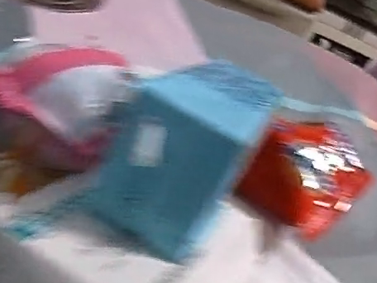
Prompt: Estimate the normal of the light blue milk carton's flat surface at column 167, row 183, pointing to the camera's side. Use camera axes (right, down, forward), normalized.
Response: [-0.21, 0.20, -0.96]

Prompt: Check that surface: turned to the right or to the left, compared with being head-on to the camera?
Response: to the left

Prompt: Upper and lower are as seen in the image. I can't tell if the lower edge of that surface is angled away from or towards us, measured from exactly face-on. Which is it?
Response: away from us

